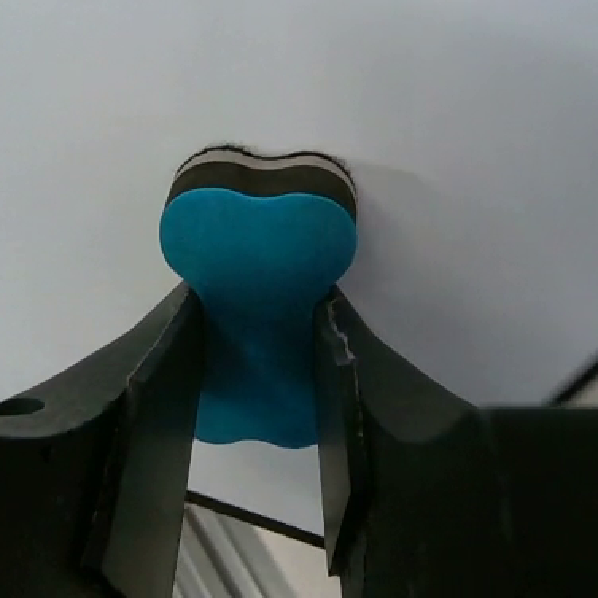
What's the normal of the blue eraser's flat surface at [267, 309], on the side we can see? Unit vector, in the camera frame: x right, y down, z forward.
(-0.05, 0.59, -0.81)
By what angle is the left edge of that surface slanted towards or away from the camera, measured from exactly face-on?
7° away
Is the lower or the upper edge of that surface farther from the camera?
lower
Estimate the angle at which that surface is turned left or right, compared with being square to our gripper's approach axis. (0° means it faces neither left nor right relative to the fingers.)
4° left
